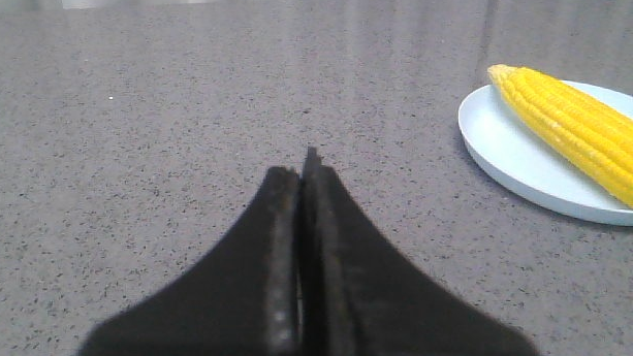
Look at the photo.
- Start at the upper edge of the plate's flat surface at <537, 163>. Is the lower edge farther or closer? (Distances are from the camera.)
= Closer.
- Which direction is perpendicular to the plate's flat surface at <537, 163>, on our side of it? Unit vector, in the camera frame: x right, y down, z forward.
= (0.01, -0.79, -0.62)
